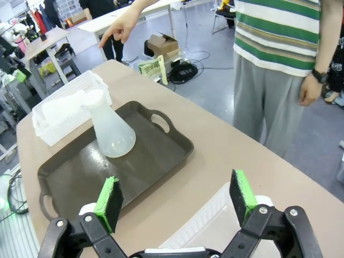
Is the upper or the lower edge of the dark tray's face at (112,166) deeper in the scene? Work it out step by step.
Normal (right, down, forward): x=-0.17, y=-0.66, z=-0.73
Result: upper
